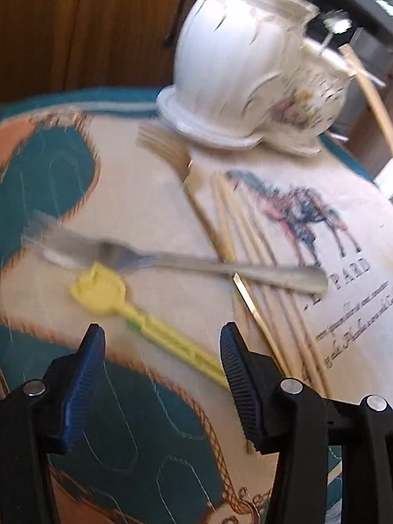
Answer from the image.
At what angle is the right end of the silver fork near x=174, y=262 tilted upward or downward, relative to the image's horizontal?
down by 7 degrees

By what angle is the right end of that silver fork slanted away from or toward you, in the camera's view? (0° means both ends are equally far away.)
away by 20 degrees

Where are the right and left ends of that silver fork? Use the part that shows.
x=328, y=281 and x=20, y=243

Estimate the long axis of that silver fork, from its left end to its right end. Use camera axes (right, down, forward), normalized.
x=0.94, y=0.12, z=0.33

